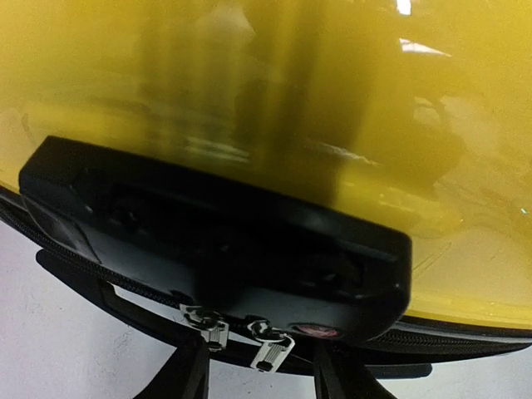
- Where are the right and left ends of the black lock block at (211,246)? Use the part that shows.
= (409,300) and (20,172)
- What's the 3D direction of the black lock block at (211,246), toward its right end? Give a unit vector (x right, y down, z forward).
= (0.96, 0.29, -0.03)
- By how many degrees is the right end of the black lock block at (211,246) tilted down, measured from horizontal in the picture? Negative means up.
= 18
